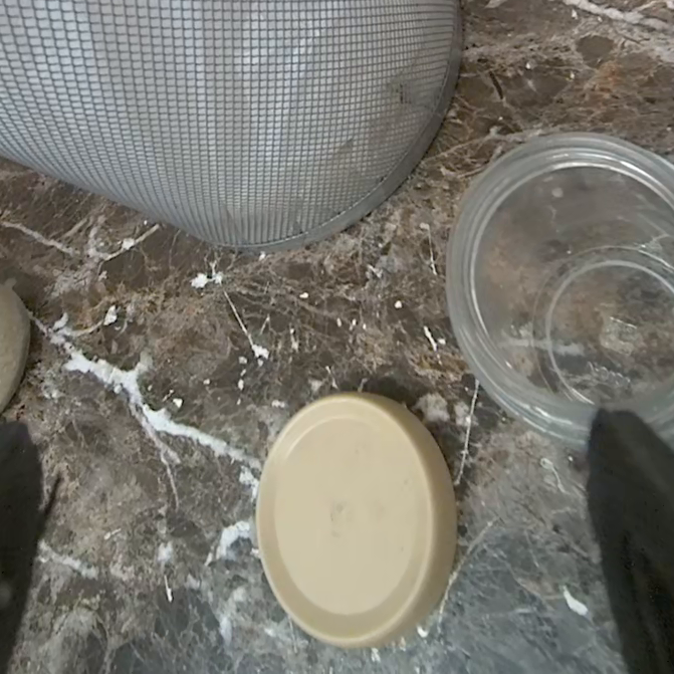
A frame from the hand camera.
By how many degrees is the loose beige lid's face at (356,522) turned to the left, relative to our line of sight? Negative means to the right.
24
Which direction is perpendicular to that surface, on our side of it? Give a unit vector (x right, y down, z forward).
[-0.43, -0.15, -0.89]
